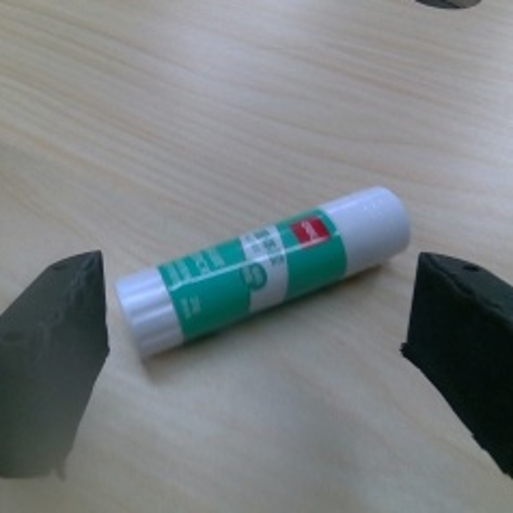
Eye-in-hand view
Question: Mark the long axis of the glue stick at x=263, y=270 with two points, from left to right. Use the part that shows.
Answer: x=127, y=325 and x=406, y=213

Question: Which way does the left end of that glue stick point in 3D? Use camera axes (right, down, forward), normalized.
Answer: [-0.89, 0.35, -0.29]

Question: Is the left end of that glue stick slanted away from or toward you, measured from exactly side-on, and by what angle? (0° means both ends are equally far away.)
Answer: toward me by 19°

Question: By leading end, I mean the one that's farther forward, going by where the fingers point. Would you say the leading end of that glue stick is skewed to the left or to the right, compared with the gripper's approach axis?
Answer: to the right

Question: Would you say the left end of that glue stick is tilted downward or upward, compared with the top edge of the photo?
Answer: downward

